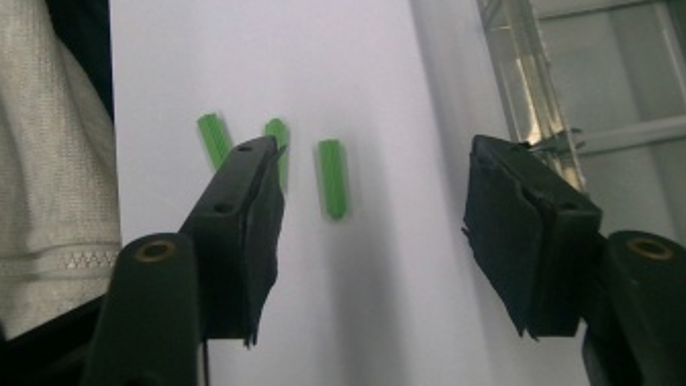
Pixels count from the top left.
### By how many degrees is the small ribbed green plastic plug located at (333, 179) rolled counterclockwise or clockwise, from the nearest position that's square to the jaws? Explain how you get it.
Ends: upper (328, 139); lower (338, 219)
Axis, lower to upper (right, down, forward): [-0.12, -0.99, -0.03]
Fingers: [-0.02, -0.42, 0.91]
Result: 8 degrees counterclockwise

